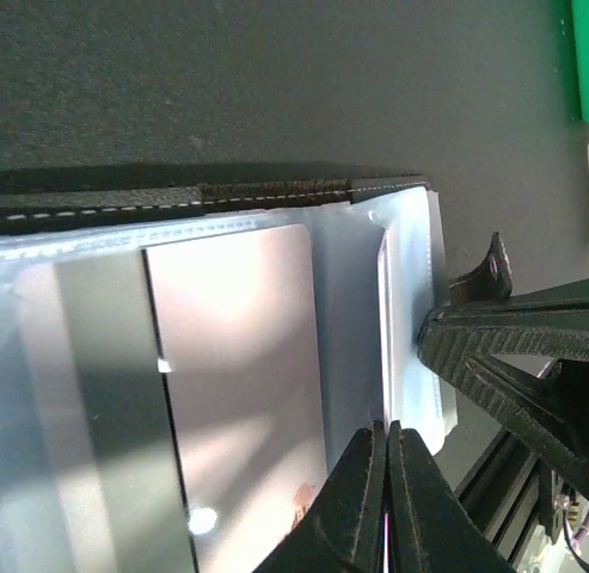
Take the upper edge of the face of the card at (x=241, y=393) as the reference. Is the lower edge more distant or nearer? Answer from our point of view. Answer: more distant
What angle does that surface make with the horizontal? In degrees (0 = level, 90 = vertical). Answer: 3°
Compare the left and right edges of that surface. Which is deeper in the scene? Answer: right
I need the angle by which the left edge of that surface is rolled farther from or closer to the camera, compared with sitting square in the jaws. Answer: 57° closer
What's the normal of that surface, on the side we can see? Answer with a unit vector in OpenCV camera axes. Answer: x=0.71, y=0.10, z=-0.70
